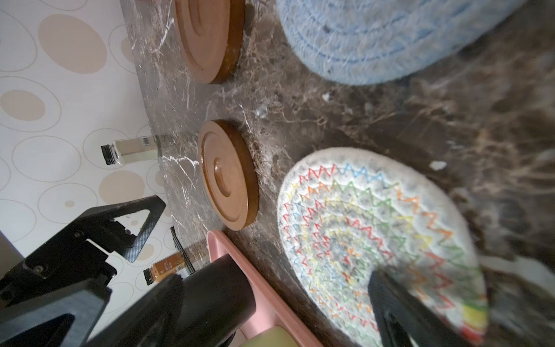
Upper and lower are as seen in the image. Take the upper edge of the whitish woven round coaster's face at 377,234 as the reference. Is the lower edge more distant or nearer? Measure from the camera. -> more distant
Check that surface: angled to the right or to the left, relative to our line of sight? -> left
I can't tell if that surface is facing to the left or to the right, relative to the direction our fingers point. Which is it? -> left
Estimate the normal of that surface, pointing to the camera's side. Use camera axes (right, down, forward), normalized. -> (-0.71, 0.28, -0.65)
